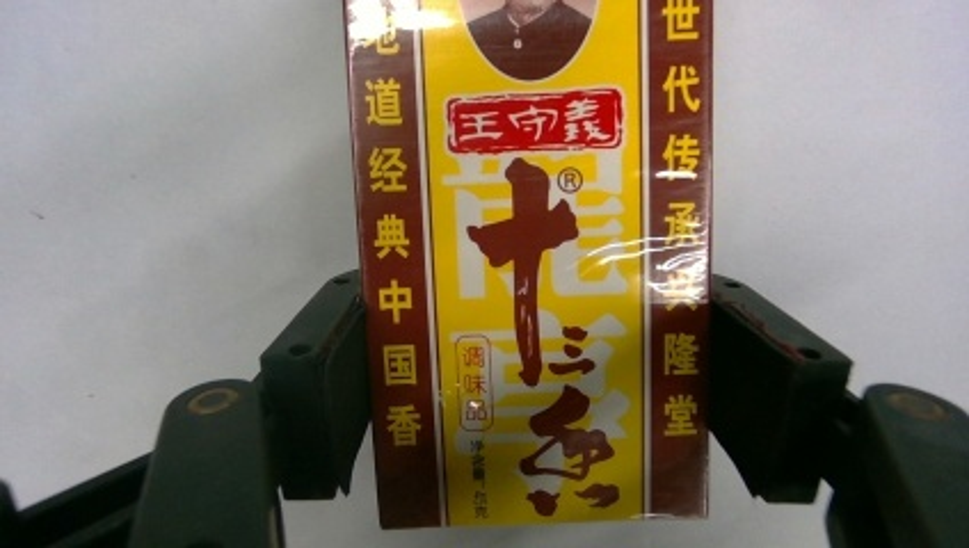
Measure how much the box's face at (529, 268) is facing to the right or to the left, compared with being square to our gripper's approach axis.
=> Left by 2°
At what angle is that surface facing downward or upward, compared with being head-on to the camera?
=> Down by 5°
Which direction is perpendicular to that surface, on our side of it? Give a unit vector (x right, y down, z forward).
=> x=-0.03, y=0.10, z=-0.99
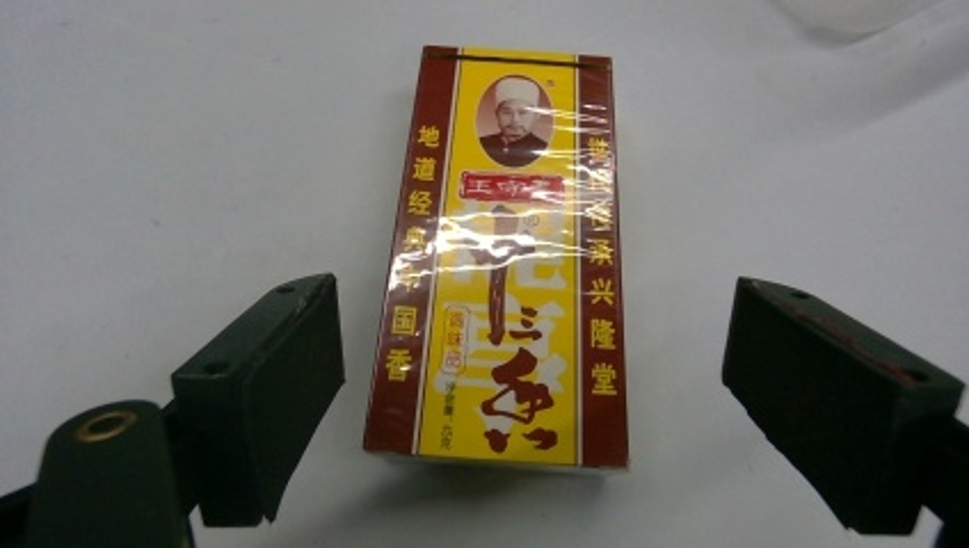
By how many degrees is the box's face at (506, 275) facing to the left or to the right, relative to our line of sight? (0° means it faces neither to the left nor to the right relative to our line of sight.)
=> Right by 4°
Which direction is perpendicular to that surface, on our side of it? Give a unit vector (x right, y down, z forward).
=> x=0.02, y=-0.39, z=-0.92
